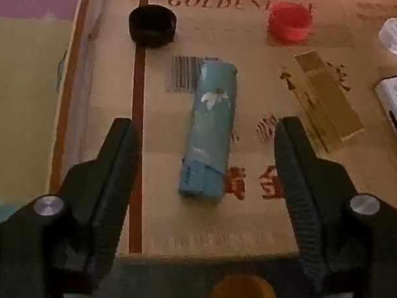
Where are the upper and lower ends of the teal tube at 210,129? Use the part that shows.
219,60 and 201,199
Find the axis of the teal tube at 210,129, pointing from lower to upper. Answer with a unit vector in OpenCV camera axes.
[0.13, -0.91, 0.40]
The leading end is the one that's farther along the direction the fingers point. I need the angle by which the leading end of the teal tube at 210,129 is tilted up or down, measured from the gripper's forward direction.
Up by 33°
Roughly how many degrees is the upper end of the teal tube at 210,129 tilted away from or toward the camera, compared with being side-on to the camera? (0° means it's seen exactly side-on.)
Away by 28°
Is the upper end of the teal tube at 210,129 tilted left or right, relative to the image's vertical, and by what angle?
Right by 7°
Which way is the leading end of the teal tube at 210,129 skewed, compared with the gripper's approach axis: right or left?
Right
